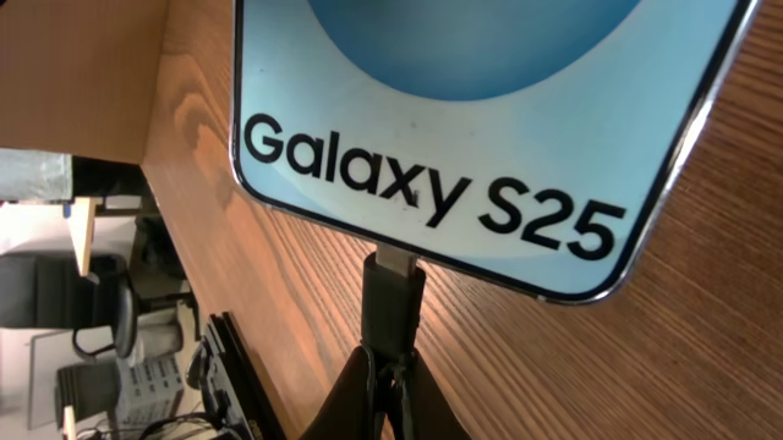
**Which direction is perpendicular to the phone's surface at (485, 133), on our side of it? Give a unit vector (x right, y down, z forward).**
[-0.37, 0.27, -0.89]

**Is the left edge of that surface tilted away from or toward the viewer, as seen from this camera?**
Away from the viewer.

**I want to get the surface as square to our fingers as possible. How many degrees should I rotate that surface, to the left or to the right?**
Turn it to the right by 22°.

